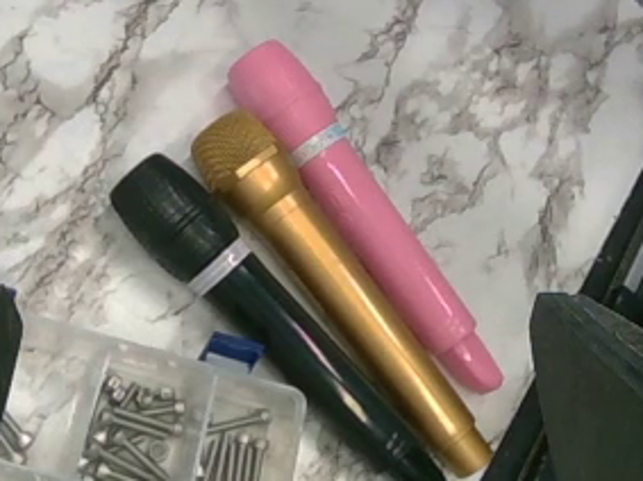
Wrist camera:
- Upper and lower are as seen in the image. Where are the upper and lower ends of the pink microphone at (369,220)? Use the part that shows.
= (249,51) and (490,391)
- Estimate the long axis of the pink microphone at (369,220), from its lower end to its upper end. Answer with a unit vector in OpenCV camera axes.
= x=-0.58, y=-0.81, z=-0.04
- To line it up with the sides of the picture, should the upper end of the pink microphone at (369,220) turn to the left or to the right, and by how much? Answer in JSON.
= {"turn": "right", "degrees": 35}
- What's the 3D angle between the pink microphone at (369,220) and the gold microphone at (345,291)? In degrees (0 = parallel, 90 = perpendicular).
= 3°
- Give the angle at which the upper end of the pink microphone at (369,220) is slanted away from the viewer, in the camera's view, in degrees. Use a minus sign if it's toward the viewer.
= -3
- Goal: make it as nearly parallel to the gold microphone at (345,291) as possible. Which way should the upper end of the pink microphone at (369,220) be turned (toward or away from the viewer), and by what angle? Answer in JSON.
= {"turn": "toward", "degrees": 2}
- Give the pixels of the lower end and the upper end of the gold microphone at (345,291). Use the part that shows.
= (481,468) and (215,121)
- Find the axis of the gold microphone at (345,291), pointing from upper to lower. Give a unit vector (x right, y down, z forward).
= x=0.61, y=0.79, z=0.07
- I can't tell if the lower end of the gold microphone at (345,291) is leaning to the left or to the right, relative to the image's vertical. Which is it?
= Right
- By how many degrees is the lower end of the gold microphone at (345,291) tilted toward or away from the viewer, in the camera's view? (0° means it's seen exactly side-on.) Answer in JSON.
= {"direction": "away", "degrees": 8}
